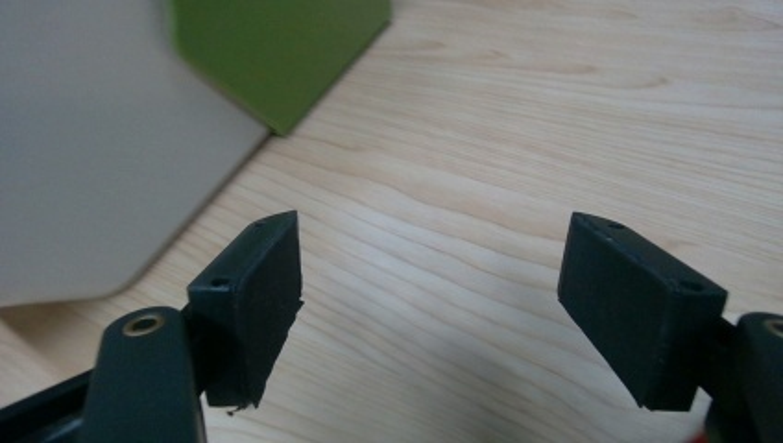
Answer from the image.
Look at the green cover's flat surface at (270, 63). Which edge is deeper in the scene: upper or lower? The lower edge
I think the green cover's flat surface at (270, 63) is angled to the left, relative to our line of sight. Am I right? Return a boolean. False
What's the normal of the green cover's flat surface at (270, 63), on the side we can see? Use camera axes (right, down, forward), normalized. x=0.88, y=0.30, z=-0.36
